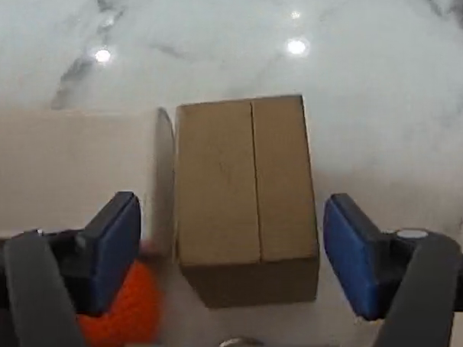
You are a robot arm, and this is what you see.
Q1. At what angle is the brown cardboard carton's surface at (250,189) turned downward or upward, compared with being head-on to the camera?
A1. 23 degrees upward.

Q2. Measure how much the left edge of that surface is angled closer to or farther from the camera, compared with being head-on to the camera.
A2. 6 degrees farther from the camera.

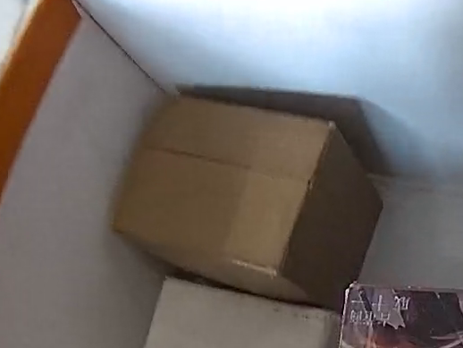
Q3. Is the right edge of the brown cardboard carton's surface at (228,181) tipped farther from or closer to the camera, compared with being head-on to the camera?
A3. Closer to the camera.

